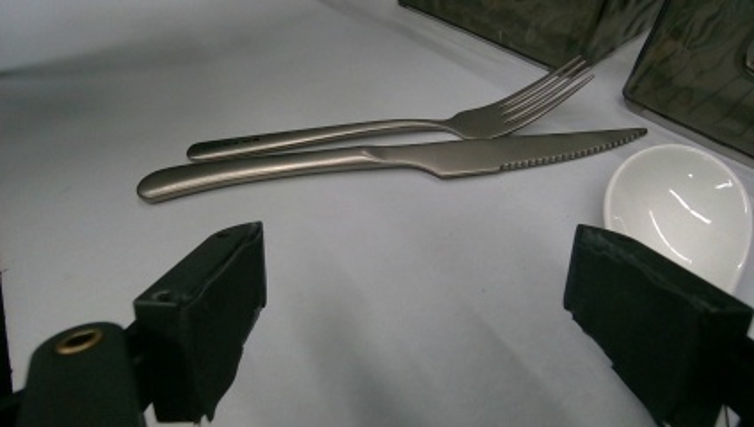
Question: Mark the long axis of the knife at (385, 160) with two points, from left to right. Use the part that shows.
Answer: (135, 177) and (646, 143)

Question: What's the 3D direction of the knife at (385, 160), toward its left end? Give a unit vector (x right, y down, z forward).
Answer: [-1.00, 0.06, 0.08]

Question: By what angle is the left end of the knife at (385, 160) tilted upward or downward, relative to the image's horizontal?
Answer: 4° down.

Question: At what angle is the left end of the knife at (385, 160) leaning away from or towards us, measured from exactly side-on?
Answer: 4° away.

